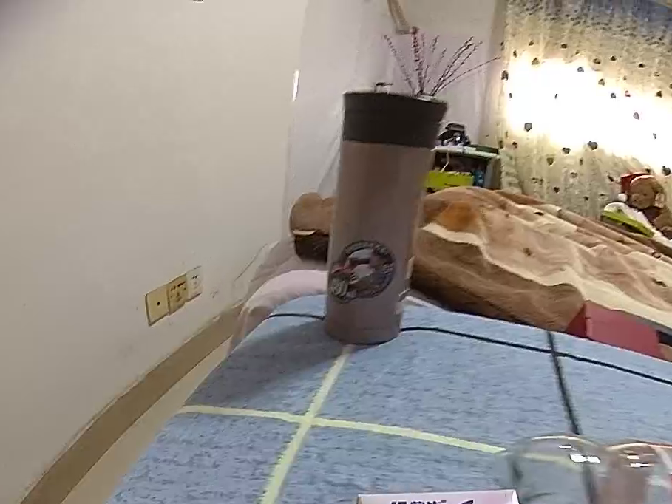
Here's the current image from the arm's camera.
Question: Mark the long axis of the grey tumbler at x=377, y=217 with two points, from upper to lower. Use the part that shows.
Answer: x=401, y=93 and x=360, y=345

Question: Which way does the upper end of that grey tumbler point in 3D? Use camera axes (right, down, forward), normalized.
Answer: x=0.07, y=-0.97, z=-0.24

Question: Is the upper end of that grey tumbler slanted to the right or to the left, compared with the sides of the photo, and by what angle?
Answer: 9 degrees to the right

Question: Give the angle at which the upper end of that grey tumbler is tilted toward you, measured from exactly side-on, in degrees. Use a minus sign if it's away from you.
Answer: 10

